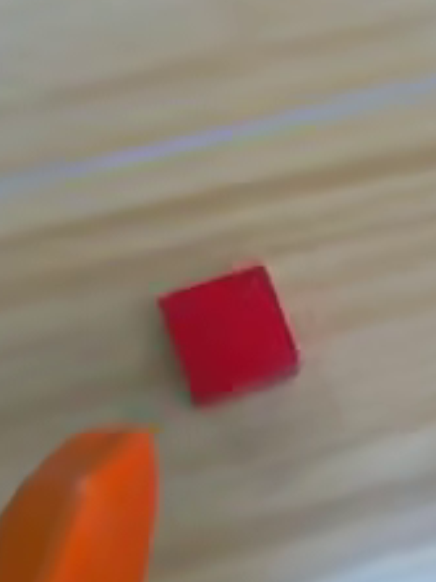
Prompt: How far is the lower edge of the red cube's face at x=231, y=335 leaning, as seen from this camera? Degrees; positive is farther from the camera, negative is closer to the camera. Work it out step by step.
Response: Normal (right, down, forward): x=-0.01, y=-0.20, z=-0.98
Result: -9

